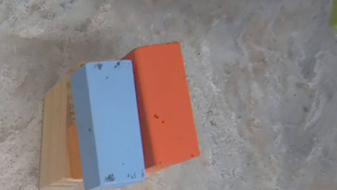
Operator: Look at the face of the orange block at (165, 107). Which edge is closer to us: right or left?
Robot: left
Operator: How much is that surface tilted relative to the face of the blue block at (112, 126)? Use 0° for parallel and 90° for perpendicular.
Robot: 0 degrees
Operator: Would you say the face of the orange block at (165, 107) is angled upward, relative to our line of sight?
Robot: yes
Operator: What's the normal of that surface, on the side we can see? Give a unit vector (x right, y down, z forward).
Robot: x=0.65, y=-0.32, z=-0.68
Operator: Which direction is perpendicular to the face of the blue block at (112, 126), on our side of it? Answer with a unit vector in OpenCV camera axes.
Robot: x=0.66, y=-0.32, z=-0.68
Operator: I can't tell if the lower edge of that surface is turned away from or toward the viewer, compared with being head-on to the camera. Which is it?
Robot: toward
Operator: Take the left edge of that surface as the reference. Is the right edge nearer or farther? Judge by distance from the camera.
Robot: farther
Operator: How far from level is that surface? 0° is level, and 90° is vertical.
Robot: 0 degrees
